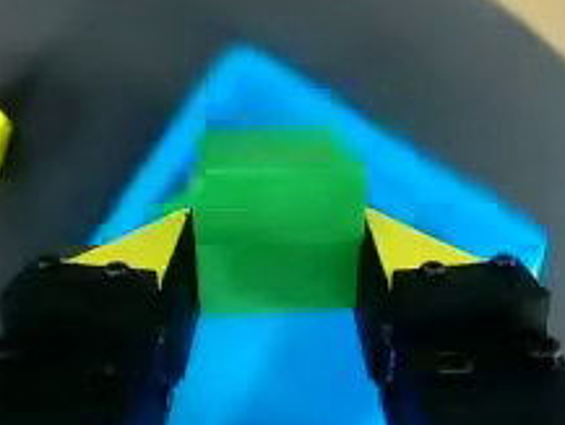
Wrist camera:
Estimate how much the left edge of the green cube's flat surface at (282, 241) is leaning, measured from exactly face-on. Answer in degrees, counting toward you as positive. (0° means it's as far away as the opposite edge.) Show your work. Normal (right, down, forward): x=0.00, y=0.50, z=-0.87
Result: 0
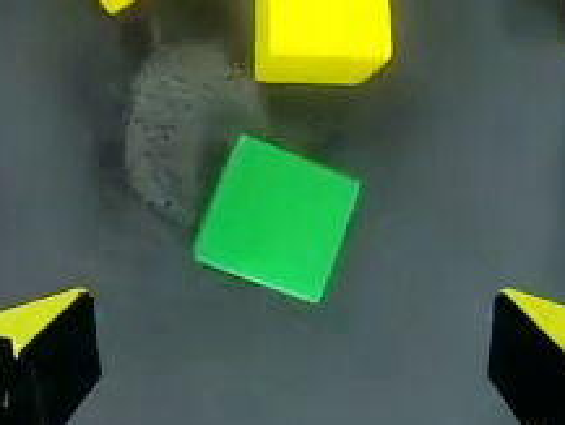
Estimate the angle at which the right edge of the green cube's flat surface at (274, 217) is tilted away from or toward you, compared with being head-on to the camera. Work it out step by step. Normal (right, down, forward): x=0.14, y=-0.04, z=-0.99
Result: away by 7 deg
